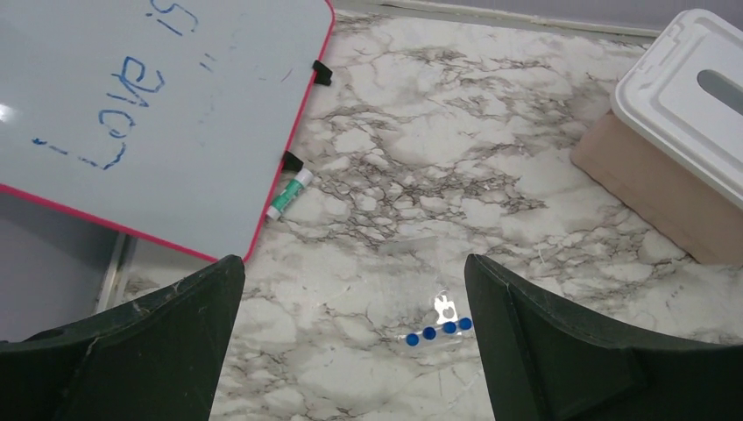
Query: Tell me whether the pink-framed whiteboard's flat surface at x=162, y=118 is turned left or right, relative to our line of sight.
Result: Right.
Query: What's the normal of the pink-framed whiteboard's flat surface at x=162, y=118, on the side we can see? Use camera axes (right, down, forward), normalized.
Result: (0.75, -0.02, -0.66)
